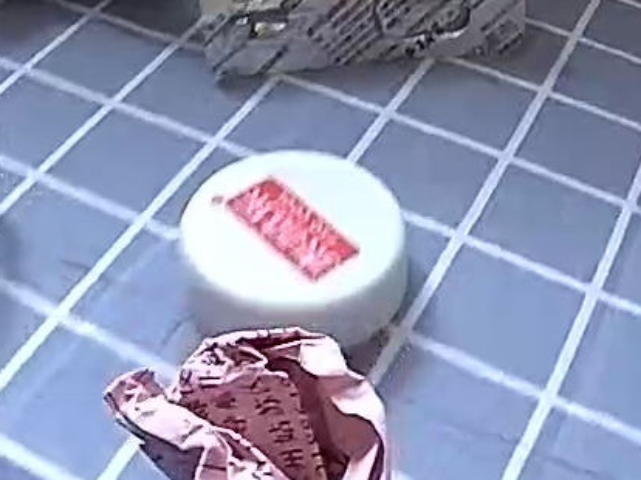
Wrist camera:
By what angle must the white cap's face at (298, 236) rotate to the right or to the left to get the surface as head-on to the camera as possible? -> Turn it 1 degree to the right.
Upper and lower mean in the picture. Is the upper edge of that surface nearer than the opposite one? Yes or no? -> No.
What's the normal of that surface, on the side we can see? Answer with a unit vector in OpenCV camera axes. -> [0.00, -0.68, -0.73]
